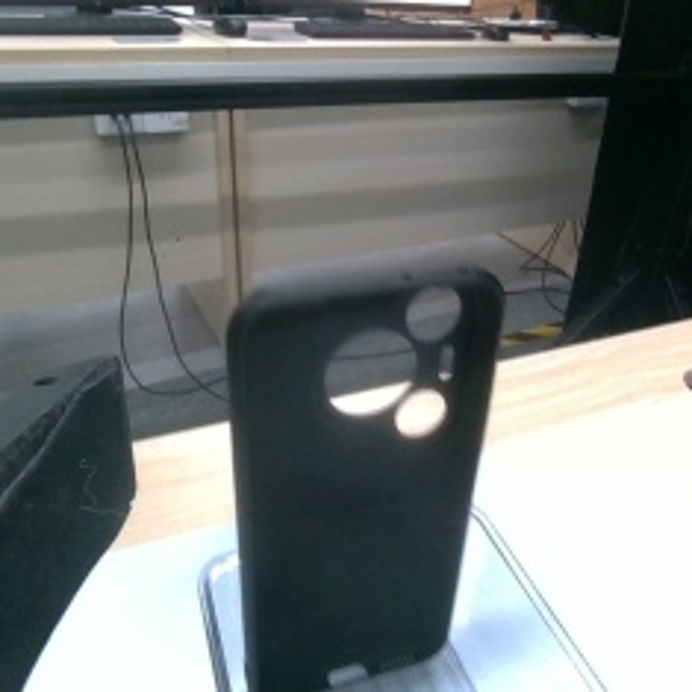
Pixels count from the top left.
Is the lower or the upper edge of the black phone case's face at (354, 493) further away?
the lower edge
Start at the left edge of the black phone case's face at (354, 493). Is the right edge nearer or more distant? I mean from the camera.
more distant
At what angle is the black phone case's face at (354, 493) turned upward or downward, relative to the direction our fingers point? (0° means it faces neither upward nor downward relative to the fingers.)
13° downward
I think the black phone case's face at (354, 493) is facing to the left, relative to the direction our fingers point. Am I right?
no
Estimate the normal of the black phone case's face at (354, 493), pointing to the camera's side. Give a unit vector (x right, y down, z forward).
[0.31, 0.49, -0.81]
